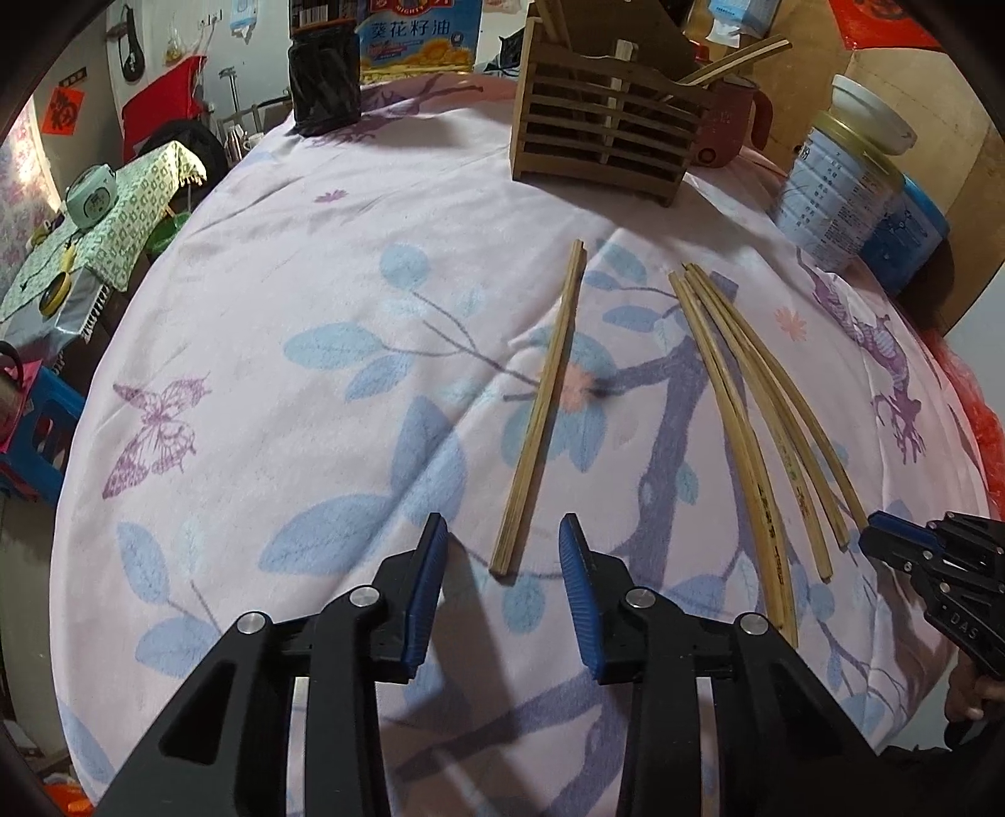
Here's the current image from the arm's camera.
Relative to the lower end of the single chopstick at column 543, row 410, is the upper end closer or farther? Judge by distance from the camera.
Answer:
farther
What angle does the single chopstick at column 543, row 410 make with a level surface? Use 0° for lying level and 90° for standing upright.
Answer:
0°
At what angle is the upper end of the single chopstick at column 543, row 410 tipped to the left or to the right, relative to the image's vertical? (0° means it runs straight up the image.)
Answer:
14° right
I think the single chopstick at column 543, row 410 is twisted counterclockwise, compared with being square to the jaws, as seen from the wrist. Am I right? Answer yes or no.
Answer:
no
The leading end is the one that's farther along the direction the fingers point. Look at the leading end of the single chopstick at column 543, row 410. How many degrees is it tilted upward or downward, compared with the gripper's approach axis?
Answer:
45° up
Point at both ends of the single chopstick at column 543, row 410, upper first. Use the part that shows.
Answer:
column 582, row 241 and column 500, row 578
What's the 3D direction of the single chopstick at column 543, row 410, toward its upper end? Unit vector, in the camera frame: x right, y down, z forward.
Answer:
x=0.25, y=-0.81, z=0.53
